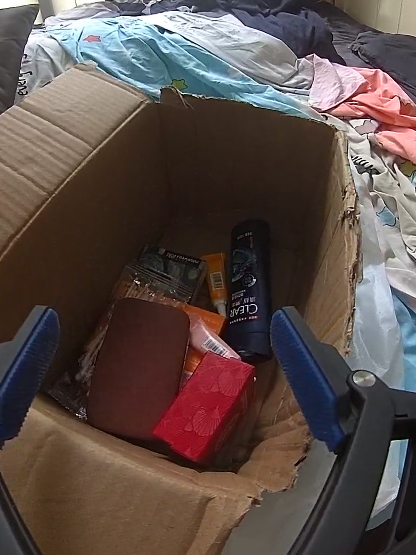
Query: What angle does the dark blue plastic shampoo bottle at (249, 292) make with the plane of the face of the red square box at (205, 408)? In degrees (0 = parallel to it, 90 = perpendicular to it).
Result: 2 degrees
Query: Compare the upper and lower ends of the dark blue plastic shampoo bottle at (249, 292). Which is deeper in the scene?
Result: the upper end
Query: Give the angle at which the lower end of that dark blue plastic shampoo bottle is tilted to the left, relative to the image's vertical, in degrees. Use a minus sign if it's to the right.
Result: 3
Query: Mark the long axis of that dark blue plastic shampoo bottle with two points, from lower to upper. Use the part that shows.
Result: (244, 363) and (251, 219)
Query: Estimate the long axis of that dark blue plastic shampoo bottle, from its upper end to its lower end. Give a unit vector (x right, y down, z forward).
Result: x=-0.10, y=0.86, z=-0.49
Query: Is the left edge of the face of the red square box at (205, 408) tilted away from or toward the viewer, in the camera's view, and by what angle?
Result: 6 degrees away from the viewer
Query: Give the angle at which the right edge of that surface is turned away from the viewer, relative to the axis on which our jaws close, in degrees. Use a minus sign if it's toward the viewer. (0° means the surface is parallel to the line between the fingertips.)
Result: -13
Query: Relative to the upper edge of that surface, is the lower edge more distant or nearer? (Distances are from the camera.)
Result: nearer
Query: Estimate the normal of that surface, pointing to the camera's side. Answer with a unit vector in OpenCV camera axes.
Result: x=-0.11, y=-0.53, z=-0.84
